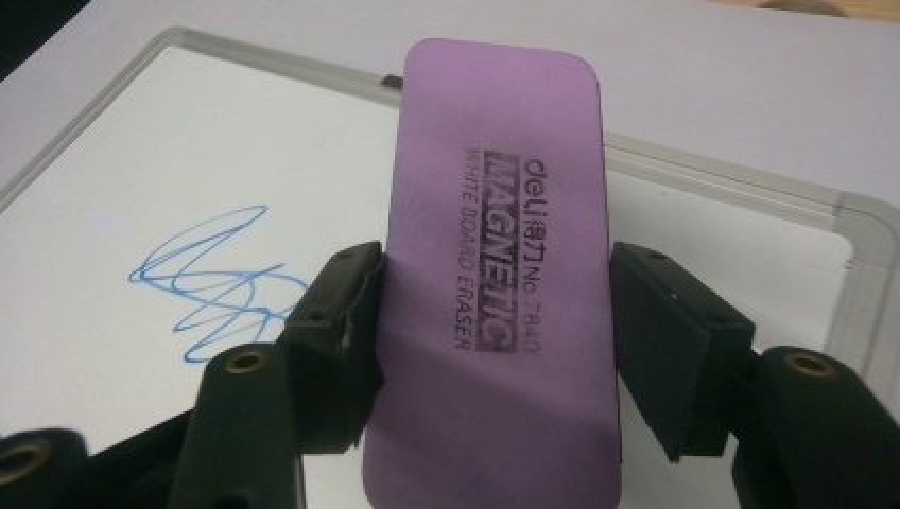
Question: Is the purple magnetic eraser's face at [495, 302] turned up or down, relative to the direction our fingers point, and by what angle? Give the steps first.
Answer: Normal (right, down, forward): x=0.00, y=-0.27, z=-0.96
Fingers: x=-0.01, y=-0.31, z=0.95
Result: 34° up

